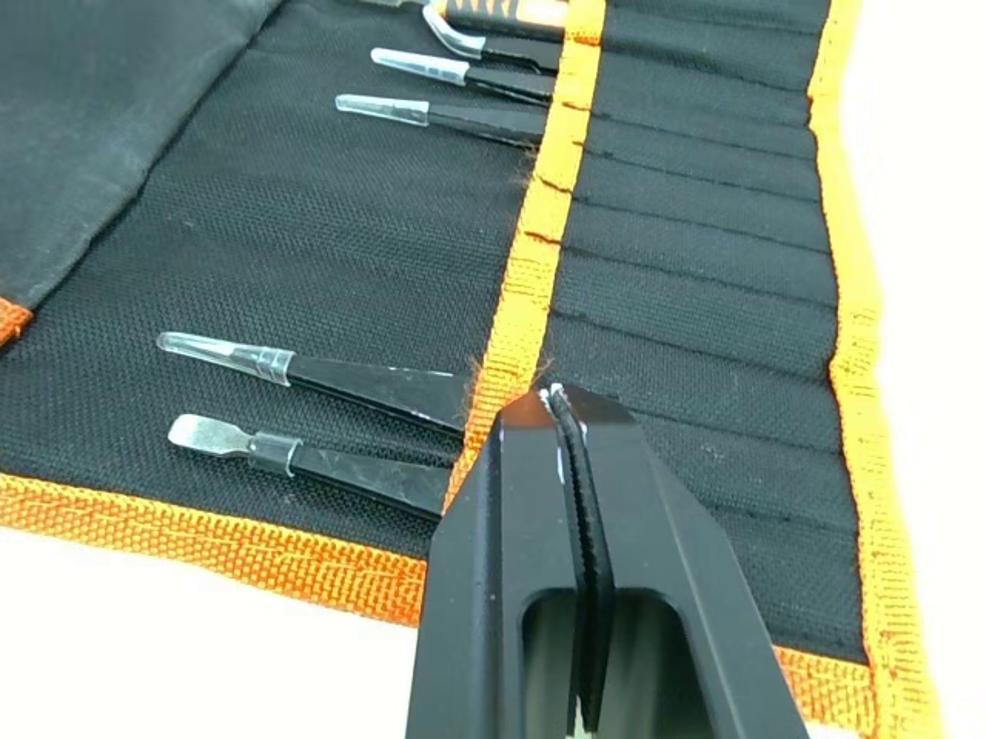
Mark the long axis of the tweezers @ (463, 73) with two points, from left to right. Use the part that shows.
(371, 54) and (552, 92)

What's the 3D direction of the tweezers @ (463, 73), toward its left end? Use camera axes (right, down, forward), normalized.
(-0.96, -0.26, 0.10)

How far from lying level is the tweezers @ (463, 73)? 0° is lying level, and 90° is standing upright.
0 deg

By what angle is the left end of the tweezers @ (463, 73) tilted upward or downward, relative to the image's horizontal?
up by 12 deg

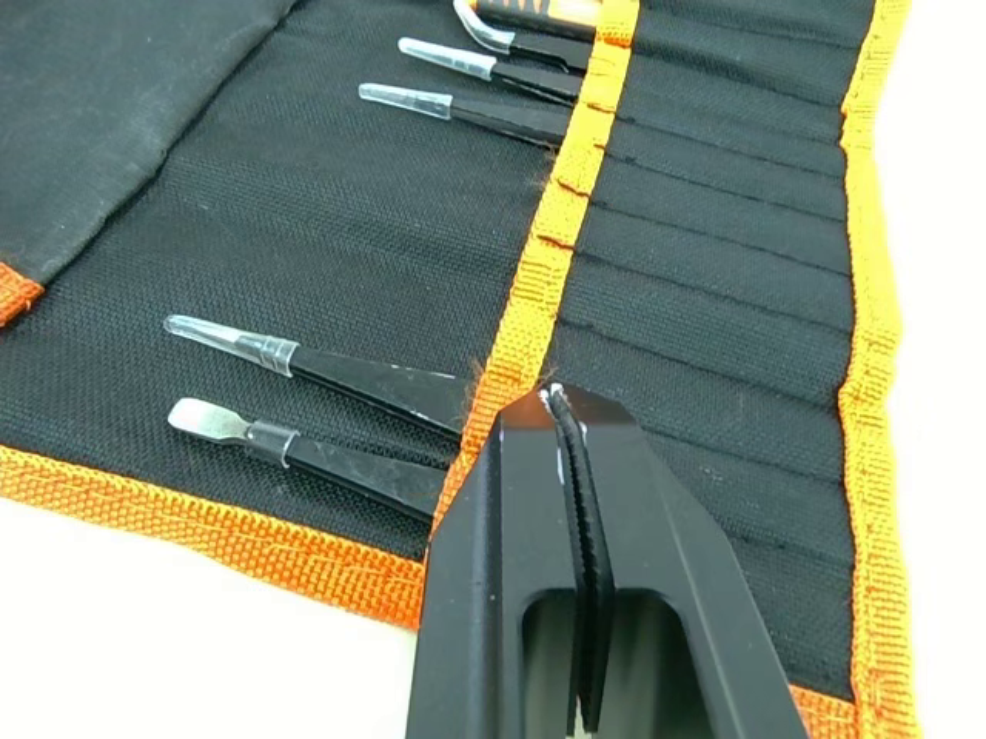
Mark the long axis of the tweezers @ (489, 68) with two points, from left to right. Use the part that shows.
(398, 44) and (578, 92)

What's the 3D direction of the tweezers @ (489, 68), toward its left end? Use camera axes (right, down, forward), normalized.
(-0.93, -0.34, 0.17)

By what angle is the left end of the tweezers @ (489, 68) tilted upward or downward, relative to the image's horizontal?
up by 15 deg

